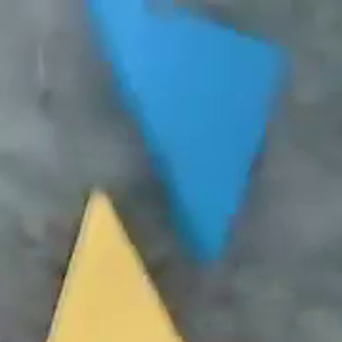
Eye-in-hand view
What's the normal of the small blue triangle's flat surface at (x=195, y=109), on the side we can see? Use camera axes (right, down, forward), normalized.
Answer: [0.20, -0.04, -0.98]
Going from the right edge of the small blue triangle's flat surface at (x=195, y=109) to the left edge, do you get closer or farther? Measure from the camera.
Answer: Closer
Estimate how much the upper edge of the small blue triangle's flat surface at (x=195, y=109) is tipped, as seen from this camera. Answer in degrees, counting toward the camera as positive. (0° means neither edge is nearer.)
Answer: -6
